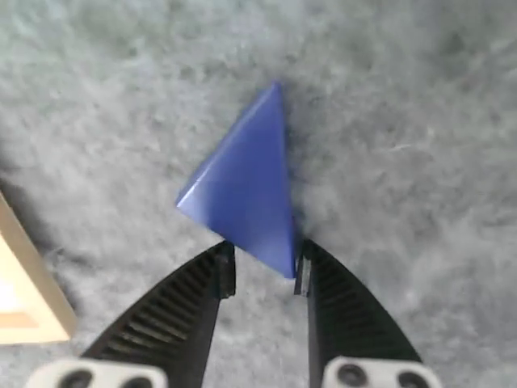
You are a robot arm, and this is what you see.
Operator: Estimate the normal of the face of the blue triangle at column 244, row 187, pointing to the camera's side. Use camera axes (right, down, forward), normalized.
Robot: x=-0.06, y=0.53, z=-0.84
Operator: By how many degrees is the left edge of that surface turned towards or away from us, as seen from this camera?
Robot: Away from us by 6°
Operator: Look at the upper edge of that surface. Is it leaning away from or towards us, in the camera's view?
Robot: Towards us
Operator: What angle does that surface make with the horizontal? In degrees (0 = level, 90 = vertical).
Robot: 1°
